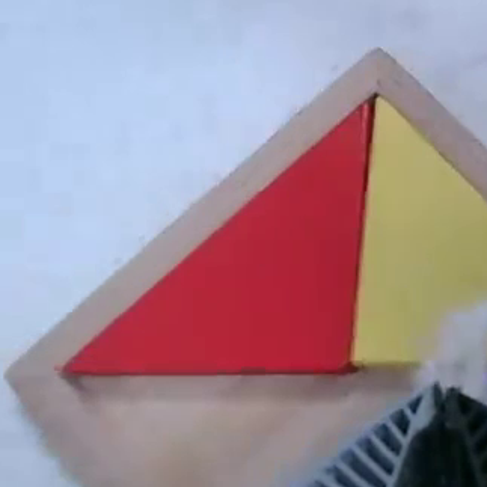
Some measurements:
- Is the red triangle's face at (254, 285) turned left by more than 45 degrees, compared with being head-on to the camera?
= No.
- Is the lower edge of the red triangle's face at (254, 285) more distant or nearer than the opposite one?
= Nearer.
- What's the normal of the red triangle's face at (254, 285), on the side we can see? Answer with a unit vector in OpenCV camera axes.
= (-0.40, -0.29, -0.87)
